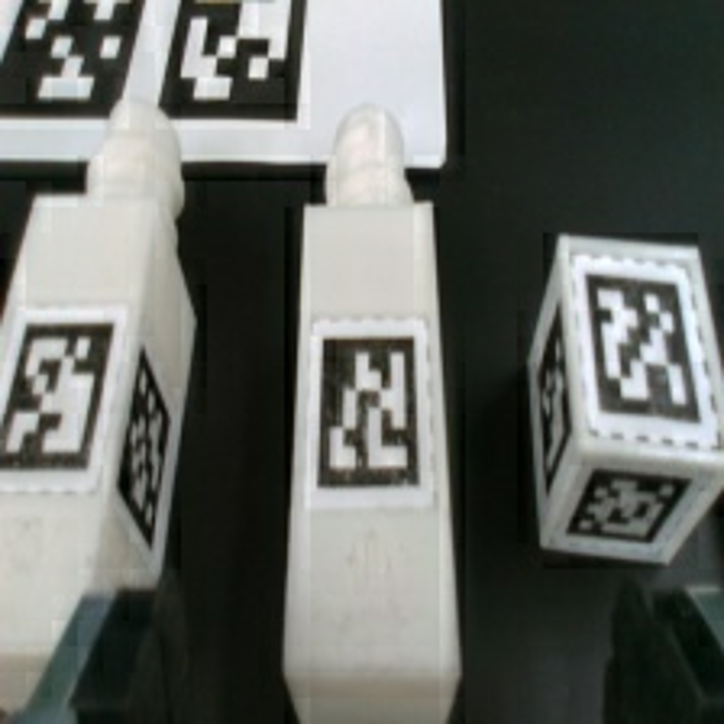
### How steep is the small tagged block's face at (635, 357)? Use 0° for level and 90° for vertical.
1 degree

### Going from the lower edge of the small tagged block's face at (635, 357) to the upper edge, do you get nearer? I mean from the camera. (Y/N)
N

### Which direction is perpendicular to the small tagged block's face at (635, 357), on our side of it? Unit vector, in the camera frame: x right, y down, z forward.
x=-0.05, y=-0.54, z=-0.84

